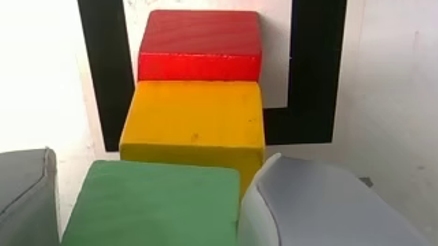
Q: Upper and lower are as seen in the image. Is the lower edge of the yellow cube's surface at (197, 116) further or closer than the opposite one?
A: closer
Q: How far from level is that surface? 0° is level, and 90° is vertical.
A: 87 degrees
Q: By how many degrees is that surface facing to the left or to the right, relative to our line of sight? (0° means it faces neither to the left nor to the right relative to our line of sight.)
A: right by 3 degrees
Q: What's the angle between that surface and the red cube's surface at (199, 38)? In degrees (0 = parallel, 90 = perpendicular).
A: 2 degrees
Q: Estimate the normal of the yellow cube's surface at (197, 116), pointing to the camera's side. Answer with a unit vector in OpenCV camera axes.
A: x=0.05, y=-0.83, z=-0.55
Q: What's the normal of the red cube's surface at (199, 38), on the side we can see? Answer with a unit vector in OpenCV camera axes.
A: x=0.08, y=-0.85, z=-0.52
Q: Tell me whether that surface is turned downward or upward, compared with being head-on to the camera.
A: up
